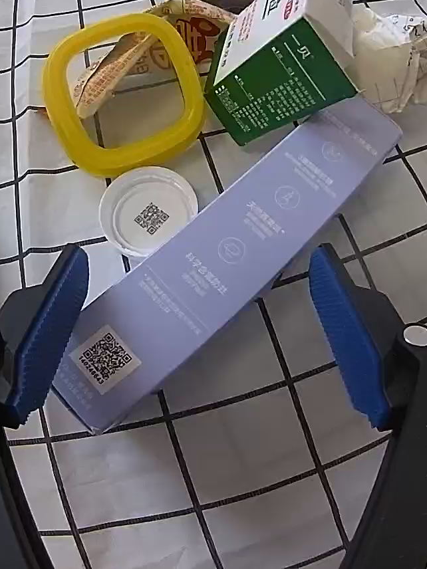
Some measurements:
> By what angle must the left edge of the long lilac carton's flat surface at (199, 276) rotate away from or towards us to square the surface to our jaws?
Turn it 1° away from us
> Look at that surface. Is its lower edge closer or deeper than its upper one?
Closer
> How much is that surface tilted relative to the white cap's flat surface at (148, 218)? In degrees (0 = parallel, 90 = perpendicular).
3°
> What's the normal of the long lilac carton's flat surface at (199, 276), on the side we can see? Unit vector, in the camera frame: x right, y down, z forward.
(0.07, -0.23, -0.97)
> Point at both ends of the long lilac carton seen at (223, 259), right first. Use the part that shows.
(375, 105) and (61, 399)
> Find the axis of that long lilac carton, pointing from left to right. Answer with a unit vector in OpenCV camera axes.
(0.71, -0.67, 0.22)
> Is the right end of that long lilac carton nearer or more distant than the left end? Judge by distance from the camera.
More distant
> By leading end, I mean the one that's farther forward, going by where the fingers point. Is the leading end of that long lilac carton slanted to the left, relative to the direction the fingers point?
No
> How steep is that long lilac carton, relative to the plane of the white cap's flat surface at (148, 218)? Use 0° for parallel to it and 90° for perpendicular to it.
2°
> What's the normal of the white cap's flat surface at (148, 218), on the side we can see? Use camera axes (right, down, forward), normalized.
(0.02, -0.24, -0.97)
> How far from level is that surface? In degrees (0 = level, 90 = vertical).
0°
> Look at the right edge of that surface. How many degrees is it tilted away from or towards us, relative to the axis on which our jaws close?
1° towards
